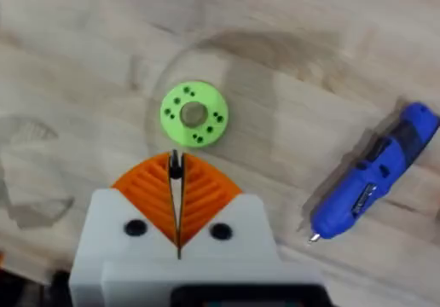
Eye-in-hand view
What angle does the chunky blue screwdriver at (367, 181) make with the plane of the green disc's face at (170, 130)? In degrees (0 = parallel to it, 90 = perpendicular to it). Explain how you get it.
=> Ends: lower (309, 242); upper (435, 110)
Axis, upper to lower (right, down, forward): [-0.62, 0.78, 0.12]
Other normal: [0.09, 0.27, -0.96]
Result: 3 deg.
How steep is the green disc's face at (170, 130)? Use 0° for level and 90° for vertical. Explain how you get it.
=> Normal (right, down, forward): [0.09, 0.27, -0.96]
Up: [0.08, 0.26, -0.96]
Result: 0 deg.
